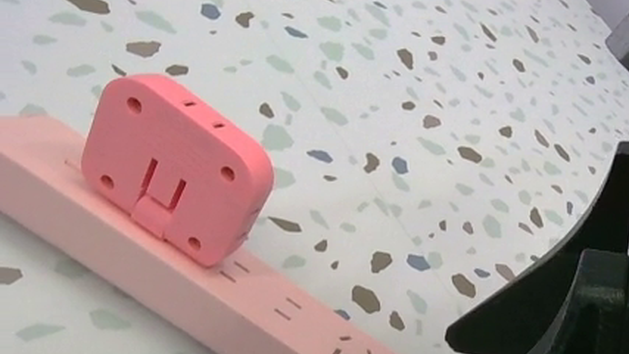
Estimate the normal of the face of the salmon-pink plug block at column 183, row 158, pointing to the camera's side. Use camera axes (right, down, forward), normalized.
(-0.40, 0.26, -0.88)
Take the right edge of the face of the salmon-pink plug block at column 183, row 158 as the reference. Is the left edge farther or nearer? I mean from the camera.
farther
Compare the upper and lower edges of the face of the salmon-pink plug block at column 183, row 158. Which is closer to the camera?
upper
